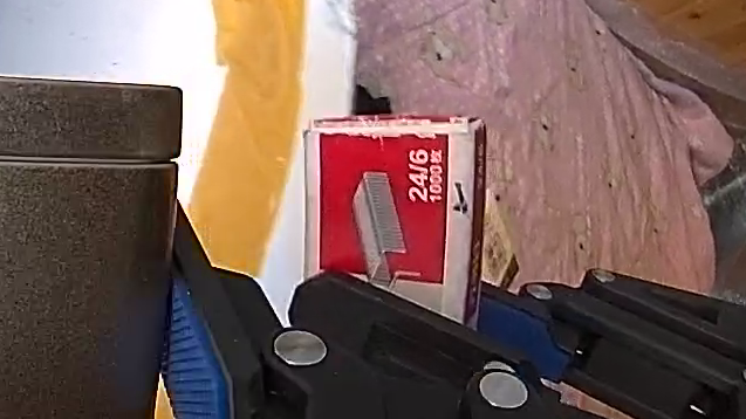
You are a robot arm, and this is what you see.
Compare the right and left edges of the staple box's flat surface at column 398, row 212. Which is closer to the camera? right
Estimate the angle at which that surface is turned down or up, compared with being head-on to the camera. down by 17 degrees
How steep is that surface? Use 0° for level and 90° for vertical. 75 degrees
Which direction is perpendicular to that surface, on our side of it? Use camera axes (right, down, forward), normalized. x=-0.35, y=0.27, z=-0.90
